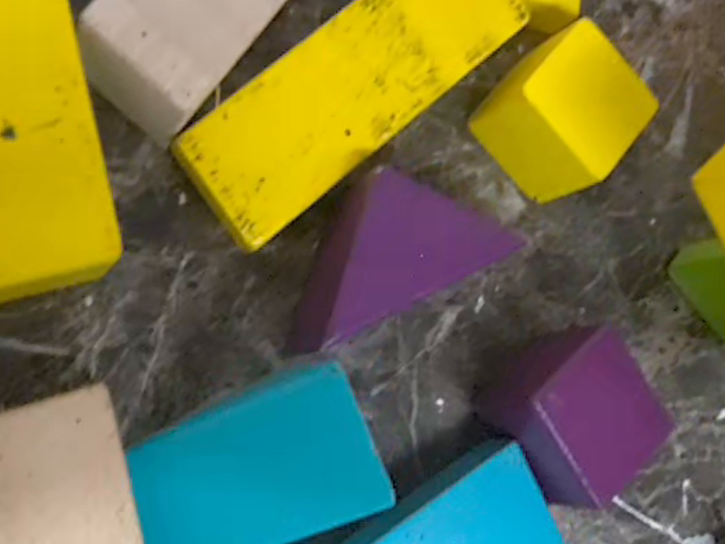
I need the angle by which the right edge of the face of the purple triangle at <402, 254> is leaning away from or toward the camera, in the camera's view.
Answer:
24 degrees away from the camera
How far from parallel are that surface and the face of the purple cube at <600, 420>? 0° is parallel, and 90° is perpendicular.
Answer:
1 degree
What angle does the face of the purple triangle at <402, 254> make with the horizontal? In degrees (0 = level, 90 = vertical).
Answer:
1 degree
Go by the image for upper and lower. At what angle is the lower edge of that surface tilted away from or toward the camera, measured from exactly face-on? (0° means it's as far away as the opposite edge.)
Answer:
8 degrees toward the camera
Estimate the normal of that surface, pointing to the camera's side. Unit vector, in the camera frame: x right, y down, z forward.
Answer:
(0.36, -0.11, -0.93)
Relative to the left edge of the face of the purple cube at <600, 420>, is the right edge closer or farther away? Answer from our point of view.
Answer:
farther away
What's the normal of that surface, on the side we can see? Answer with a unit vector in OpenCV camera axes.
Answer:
(0.37, -0.13, -0.92)
